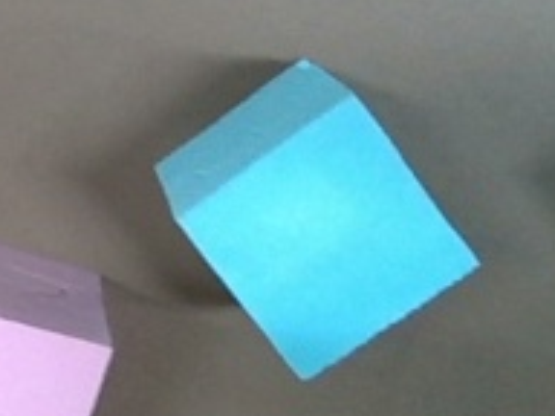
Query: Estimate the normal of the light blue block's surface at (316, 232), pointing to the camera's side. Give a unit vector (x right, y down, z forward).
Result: [0.17, 0.29, -0.94]
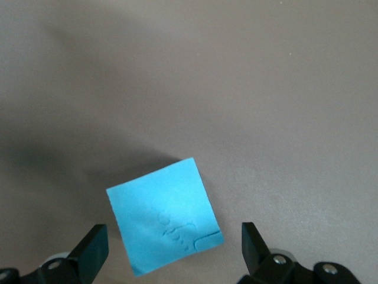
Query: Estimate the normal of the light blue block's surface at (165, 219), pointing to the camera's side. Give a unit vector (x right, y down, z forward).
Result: [0.03, -0.15, -0.99]
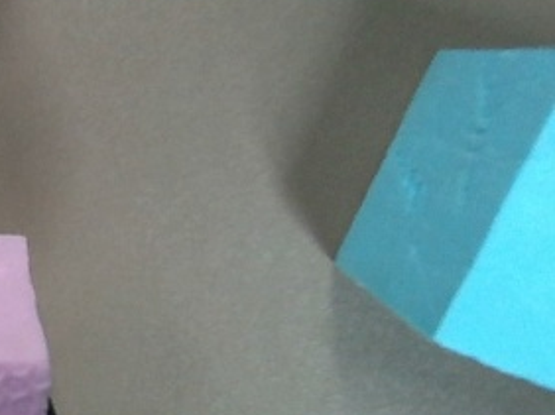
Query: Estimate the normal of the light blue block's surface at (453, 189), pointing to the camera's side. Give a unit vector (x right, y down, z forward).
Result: [-0.89, -0.36, -0.30]
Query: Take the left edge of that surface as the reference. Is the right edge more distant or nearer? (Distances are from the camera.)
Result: nearer
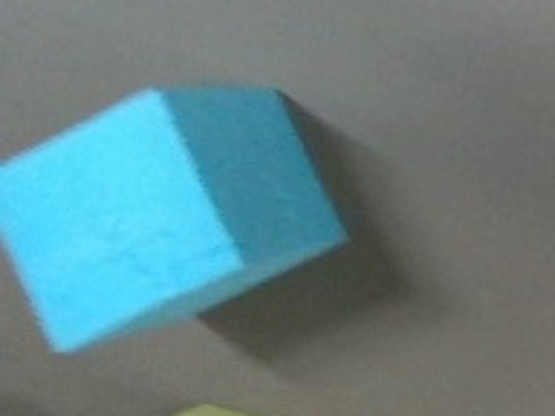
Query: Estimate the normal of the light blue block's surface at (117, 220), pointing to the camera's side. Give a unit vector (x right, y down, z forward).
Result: [-0.52, 0.09, -0.85]
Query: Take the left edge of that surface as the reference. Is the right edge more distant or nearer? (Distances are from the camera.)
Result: nearer
